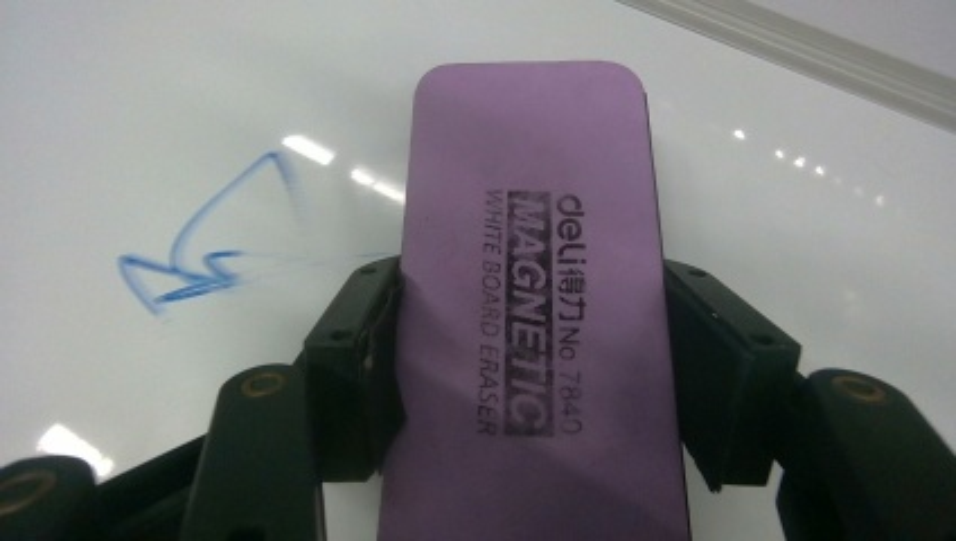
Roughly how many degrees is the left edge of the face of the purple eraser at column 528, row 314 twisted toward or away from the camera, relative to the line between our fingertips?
away by 5°

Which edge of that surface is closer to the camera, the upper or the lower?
lower

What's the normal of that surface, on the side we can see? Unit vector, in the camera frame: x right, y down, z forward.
(-0.08, -0.27, -0.96)

